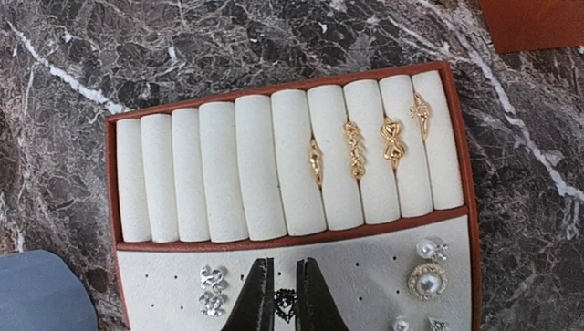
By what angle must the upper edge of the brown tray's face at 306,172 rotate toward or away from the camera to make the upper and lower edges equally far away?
turn it 1 deg toward the camera
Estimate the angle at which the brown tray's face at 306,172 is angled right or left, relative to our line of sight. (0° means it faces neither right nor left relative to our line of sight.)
4 deg left
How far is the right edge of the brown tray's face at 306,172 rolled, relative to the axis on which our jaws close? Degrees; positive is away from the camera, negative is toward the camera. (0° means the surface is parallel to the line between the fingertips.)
-8
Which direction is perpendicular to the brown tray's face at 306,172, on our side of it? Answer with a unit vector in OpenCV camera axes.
x=-0.11, y=-0.04, z=-0.99
